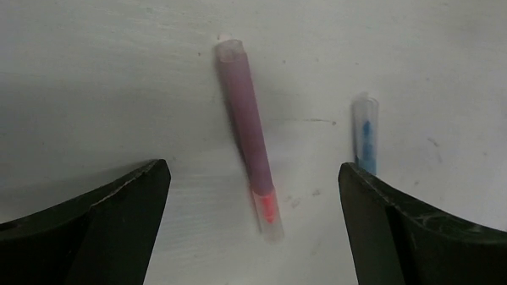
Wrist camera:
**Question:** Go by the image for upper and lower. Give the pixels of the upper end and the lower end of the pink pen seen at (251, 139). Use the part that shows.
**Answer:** (228, 40) and (275, 240)

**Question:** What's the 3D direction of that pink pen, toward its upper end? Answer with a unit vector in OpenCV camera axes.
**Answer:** (-0.19, -0.81, -0.56)

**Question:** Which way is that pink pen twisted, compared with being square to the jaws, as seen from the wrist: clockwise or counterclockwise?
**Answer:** CCW.

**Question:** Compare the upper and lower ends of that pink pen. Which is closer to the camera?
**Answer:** Upper.

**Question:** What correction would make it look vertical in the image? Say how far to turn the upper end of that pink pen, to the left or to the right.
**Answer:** Turn it right by 13 degrees.

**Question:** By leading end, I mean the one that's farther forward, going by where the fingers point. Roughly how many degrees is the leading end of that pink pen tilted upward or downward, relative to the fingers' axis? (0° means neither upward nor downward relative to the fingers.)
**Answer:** Up by 73 degrees.

